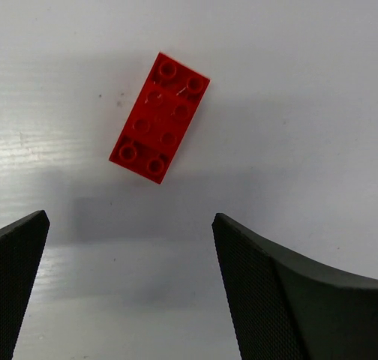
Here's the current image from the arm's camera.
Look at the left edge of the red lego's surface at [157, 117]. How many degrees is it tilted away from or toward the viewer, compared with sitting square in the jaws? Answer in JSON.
{"direction": "toward", "degrees": 5}

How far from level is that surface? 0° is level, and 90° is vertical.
2 deg

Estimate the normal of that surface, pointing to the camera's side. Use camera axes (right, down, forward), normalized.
[0.24, 0.08, -0.97]

